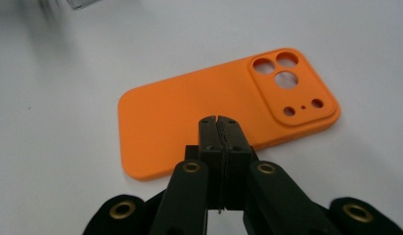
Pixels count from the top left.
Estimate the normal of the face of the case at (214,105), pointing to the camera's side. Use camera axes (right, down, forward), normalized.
(-0.12, -0.49, -0.86)
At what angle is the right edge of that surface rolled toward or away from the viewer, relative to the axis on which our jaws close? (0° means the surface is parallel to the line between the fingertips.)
9° toward the viewer.
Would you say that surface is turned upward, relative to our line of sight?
Yes.
